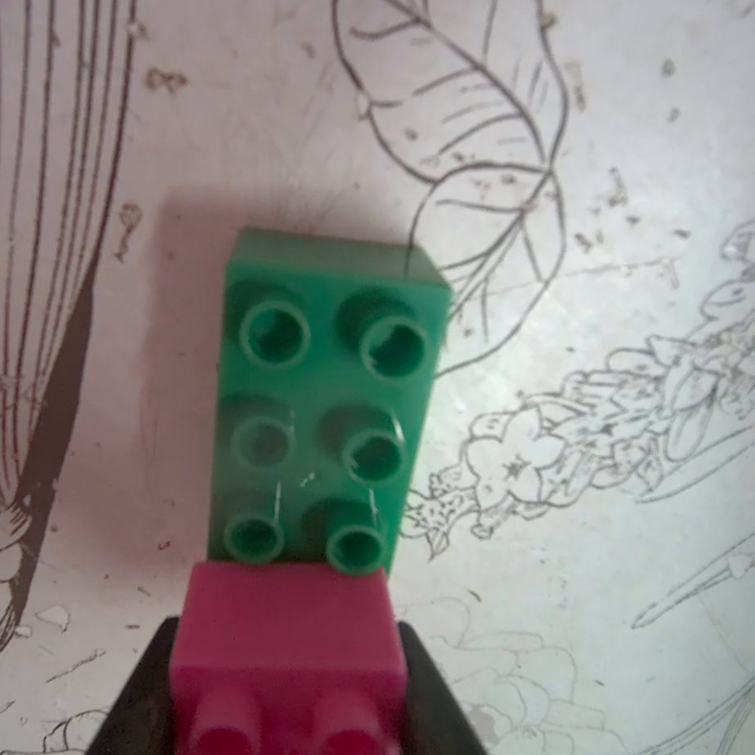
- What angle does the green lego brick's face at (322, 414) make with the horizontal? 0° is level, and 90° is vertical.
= 3 degrees
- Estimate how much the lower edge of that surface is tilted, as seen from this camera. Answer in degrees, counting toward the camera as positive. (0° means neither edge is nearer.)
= -27
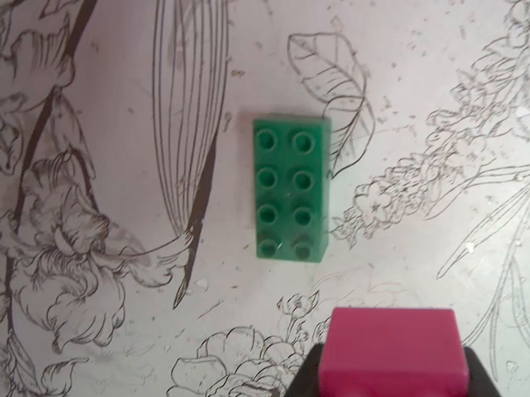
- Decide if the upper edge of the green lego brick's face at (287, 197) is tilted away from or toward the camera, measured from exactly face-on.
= Toward
